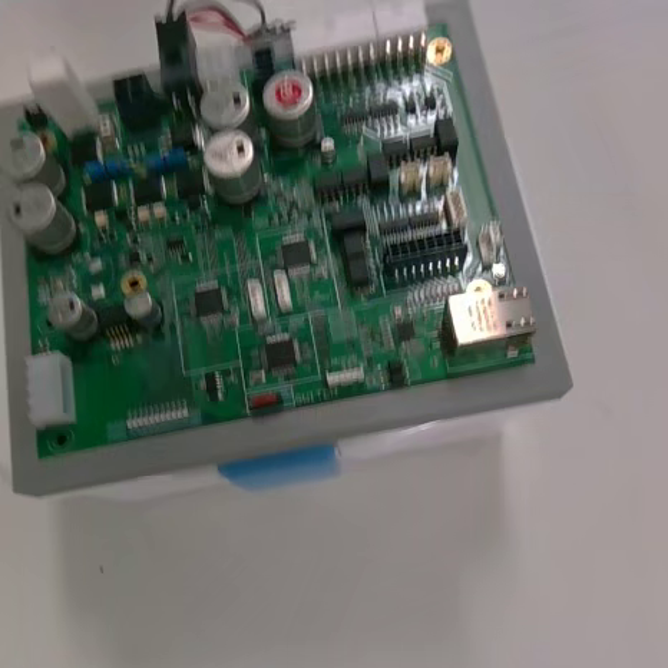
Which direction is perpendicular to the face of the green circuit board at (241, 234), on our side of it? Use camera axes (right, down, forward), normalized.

(-0.11, -0.37, -0.92)

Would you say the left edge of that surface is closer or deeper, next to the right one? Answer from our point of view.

Deeper.

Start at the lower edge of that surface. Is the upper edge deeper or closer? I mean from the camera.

Deeper.

